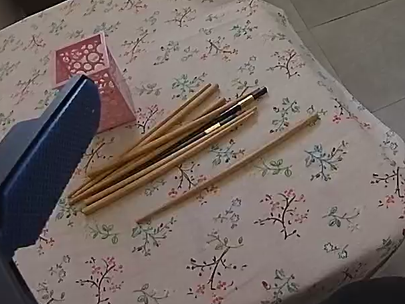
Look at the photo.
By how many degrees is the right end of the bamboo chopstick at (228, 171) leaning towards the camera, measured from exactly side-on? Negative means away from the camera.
-5

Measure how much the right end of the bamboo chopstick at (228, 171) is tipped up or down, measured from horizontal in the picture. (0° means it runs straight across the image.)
up by 31 degrees

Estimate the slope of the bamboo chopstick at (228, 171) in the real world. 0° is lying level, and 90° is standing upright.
0 degrees

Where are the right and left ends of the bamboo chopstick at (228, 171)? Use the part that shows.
(318, 114) and (136, 222)

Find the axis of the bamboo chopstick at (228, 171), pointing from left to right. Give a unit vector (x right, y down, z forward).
(0.86, -0.52, 0.05)

